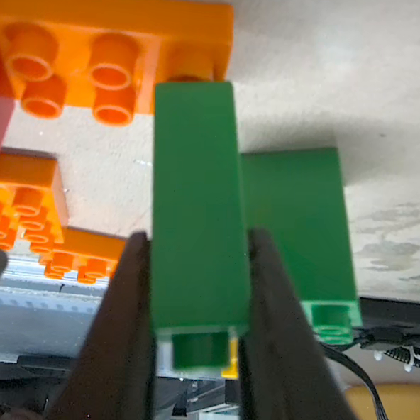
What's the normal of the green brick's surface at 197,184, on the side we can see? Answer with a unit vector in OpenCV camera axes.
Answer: (0.03, -0.23, -0.97)
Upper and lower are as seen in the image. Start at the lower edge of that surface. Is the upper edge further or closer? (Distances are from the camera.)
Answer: Further
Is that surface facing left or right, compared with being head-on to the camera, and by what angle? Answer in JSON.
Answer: {"direction": "none", "degrees": 0}
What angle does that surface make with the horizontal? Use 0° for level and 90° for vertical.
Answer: 86°
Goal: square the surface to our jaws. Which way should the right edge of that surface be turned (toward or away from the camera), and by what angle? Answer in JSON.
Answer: {"turn": "none", "degrees": 0}
